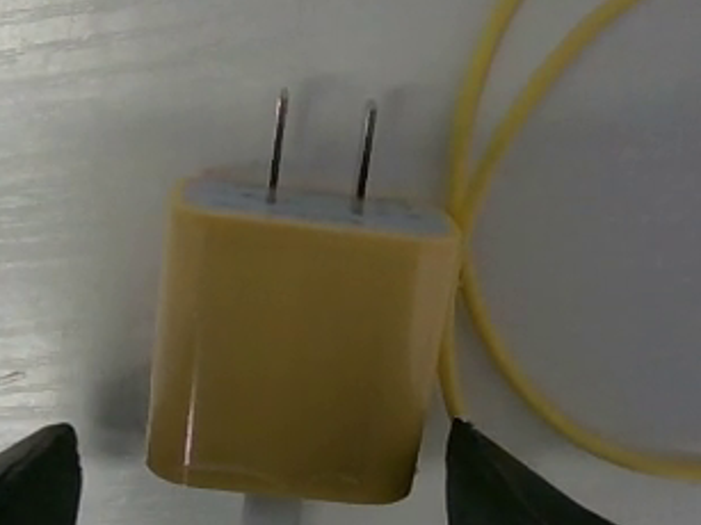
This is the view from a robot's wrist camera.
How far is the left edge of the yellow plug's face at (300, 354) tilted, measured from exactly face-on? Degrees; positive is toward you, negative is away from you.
1

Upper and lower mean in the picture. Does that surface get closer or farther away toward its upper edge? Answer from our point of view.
closer

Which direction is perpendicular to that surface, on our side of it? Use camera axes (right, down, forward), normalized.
[0.07, 0.29, -0.95]

